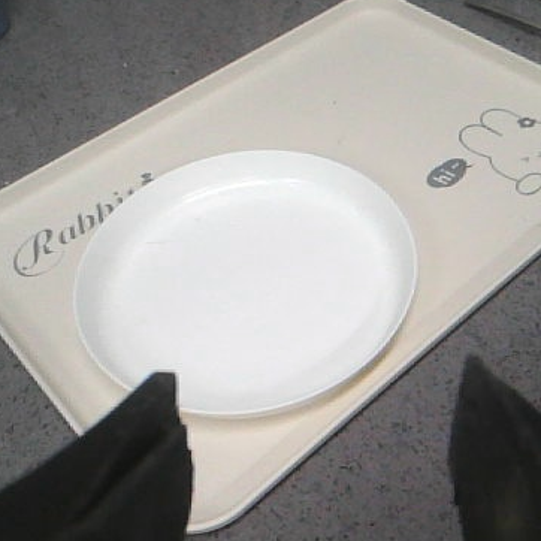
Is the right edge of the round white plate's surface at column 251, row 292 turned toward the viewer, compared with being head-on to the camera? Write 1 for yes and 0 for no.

1

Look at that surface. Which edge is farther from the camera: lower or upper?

upper

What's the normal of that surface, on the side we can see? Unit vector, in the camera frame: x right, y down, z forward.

[-0.14, -0.63, -0.77]

